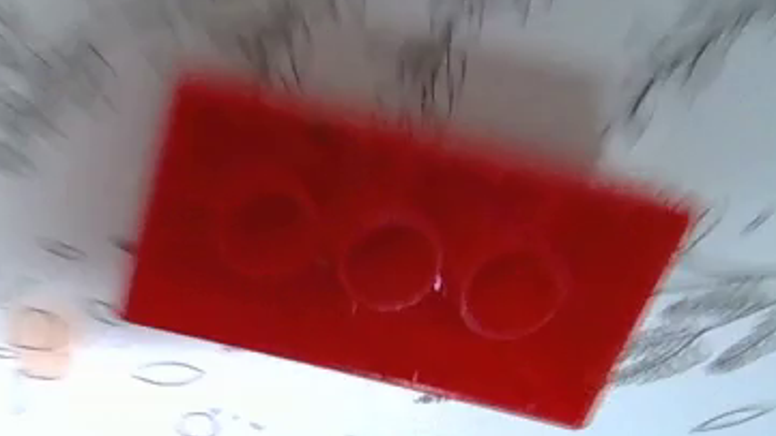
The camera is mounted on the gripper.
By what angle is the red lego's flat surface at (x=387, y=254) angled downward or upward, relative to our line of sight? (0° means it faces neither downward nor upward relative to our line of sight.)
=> 20 degrees down.
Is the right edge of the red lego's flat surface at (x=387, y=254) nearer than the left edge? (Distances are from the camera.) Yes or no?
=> No.
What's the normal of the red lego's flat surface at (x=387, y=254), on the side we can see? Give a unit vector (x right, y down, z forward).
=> [0.20, 0.30, -0.93]
